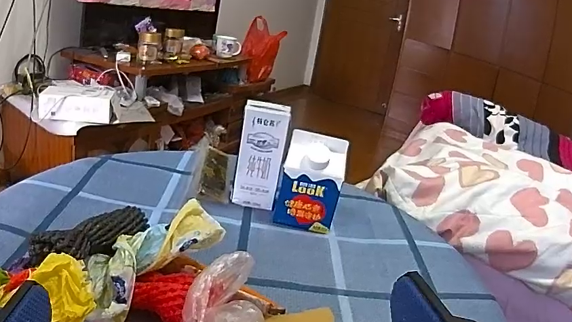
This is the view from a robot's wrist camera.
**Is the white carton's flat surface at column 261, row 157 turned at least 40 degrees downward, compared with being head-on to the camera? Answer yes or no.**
No.

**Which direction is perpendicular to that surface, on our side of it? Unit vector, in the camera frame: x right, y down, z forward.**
[-0.02, 0.37, -0.93]

